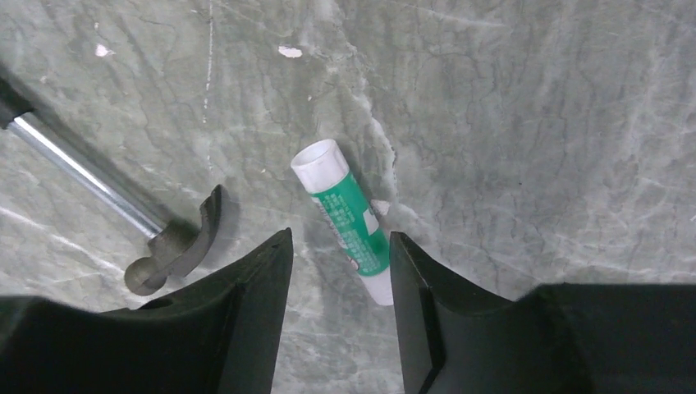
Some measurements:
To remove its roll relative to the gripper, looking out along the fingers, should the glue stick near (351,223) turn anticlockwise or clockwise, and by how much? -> turn it 24° clockwise
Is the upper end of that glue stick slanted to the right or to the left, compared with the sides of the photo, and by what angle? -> 27° to the left
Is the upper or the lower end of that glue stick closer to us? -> the upper end
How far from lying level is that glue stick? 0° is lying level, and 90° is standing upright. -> 2°
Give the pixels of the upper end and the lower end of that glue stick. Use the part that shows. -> (312,144) and (392,304)
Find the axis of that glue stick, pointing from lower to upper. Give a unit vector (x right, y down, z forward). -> (-0.39, -0.81, -0.44)
